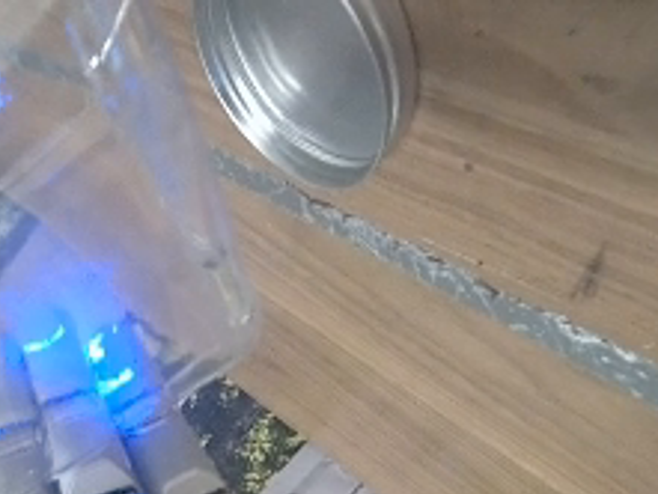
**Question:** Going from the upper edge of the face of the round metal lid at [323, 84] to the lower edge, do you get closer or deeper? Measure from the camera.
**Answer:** Deeper

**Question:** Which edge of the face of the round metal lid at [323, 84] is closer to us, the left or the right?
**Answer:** The right edge

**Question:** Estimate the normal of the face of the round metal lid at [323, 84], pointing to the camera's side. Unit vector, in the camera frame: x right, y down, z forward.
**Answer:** [-0.65, 0.64, -0.41]

